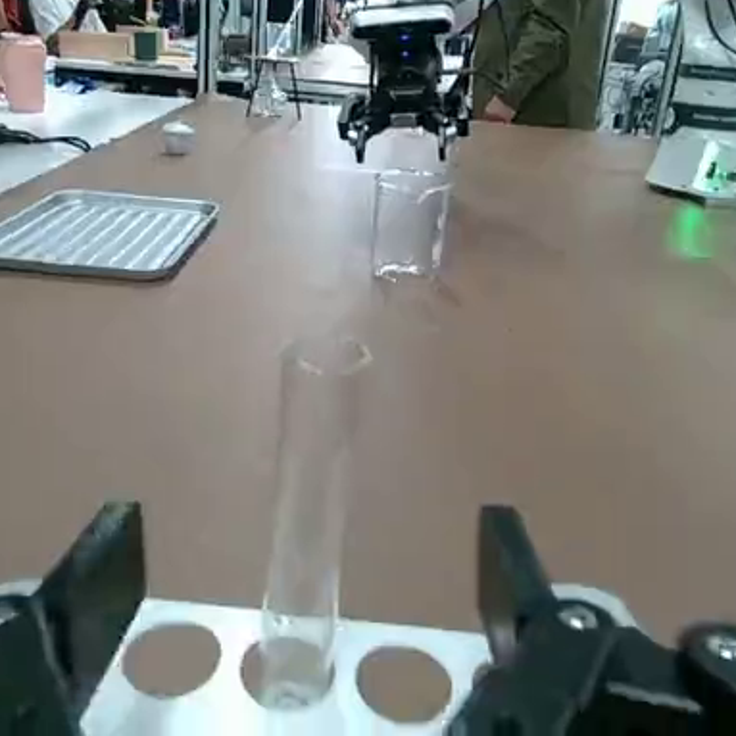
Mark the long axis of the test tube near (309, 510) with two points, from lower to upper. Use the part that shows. (288, 709) and (328, 335)
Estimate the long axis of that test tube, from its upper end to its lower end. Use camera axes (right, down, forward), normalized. x=-0.12, y=0.89, z=0.44
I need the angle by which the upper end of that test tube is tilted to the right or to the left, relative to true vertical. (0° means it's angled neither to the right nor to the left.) right by 2°
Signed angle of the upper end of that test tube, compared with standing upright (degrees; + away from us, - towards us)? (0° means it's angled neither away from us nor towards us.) 0
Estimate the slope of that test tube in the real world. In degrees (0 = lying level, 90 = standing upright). 88°
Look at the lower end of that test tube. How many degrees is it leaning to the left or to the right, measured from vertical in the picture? left by 6°
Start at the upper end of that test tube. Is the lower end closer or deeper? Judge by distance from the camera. deeper
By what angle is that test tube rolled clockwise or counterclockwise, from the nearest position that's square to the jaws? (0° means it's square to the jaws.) CW by 7°
